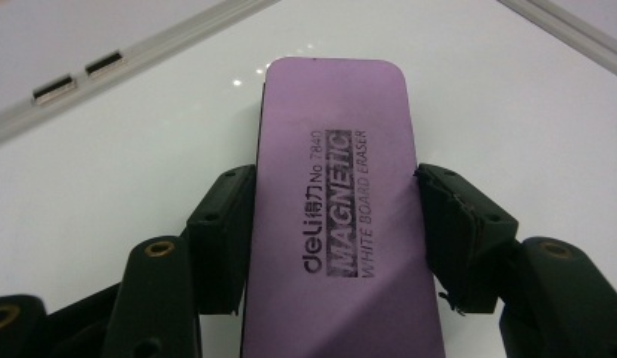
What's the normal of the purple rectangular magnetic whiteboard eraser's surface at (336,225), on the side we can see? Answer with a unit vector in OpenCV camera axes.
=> [0.04, -0.42, -0.91]
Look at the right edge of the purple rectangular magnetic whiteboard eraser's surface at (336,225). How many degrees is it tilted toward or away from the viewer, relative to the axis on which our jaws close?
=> away by 2 degrees
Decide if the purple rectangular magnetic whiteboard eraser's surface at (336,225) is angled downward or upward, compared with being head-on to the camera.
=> up
